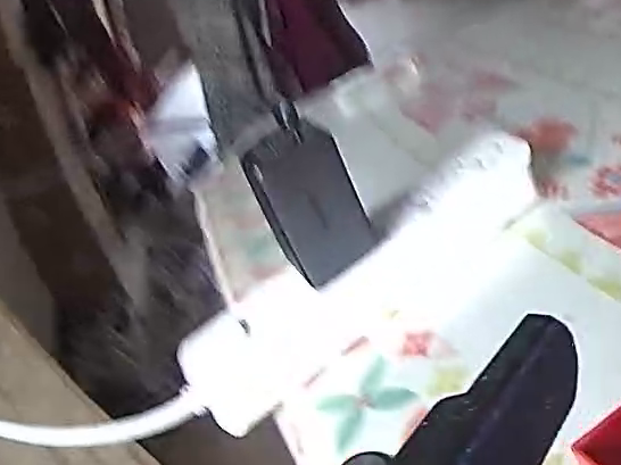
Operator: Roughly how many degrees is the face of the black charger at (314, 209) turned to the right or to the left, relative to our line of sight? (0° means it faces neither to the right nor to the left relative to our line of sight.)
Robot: right by 19°
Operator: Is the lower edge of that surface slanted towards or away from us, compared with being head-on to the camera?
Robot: away
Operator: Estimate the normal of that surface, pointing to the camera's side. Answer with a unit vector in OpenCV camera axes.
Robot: (0.31, 0.29, -0.91)
